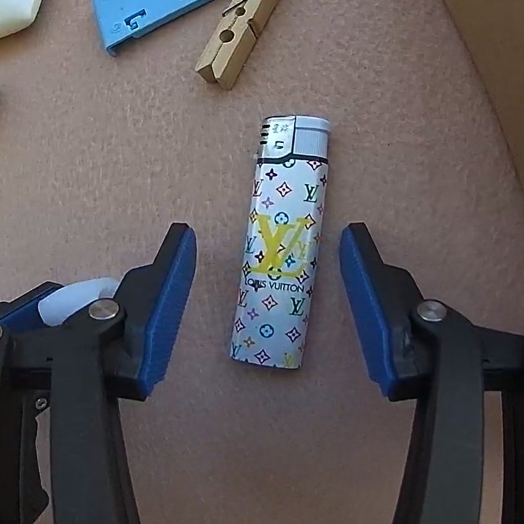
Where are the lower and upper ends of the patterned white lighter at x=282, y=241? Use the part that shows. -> x=263, y=366 and x=299, y=114
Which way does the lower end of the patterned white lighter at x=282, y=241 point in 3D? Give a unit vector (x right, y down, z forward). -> (-0.14, 0.99, 0.04)
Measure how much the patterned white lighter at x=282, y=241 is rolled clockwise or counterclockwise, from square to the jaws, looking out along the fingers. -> clockwise by 9 degrees
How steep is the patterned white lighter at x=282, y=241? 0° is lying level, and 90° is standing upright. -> 0 degrees
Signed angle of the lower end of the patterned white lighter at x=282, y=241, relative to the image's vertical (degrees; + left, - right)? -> 8
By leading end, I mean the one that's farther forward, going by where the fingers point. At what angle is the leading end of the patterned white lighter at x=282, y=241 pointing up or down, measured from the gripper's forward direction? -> up by 59 degrees
